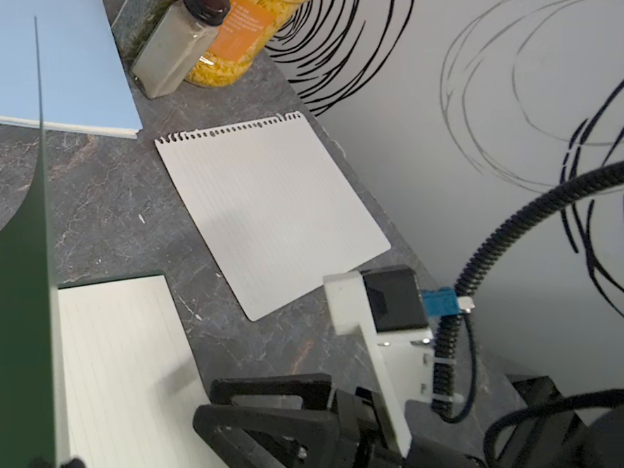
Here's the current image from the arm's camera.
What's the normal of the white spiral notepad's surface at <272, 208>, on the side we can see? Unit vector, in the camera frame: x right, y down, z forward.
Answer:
(0.70, -0.45, -0.55)
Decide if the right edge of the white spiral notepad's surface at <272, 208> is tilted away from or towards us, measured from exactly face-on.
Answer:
Away
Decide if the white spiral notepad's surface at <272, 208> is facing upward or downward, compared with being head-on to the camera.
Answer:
Up
